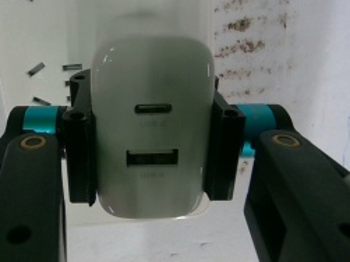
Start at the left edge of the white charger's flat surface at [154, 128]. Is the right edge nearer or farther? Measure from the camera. Farther
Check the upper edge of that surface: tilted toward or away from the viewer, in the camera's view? Toward
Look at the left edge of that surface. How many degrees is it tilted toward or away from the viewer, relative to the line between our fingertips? 0°
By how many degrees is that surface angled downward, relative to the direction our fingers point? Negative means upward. -6
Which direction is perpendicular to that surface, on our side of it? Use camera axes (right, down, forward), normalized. x=0.21, y=0.32, z=-0.92
